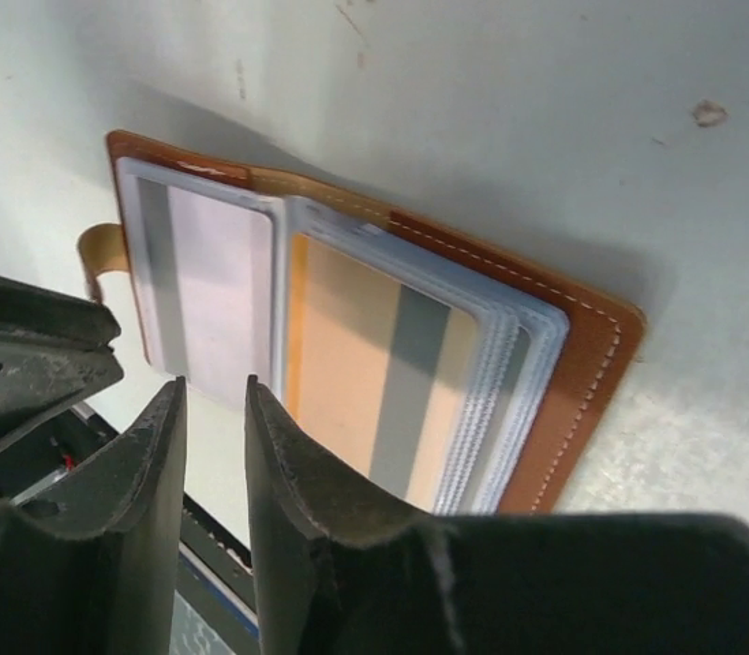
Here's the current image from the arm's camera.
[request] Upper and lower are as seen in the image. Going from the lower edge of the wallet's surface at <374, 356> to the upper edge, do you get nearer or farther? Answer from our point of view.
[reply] nearer
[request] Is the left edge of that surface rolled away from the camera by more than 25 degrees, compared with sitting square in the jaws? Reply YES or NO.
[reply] YES
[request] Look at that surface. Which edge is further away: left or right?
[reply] left
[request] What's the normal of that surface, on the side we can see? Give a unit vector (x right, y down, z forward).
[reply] x=-0.59, y=0.41, z=-0.70
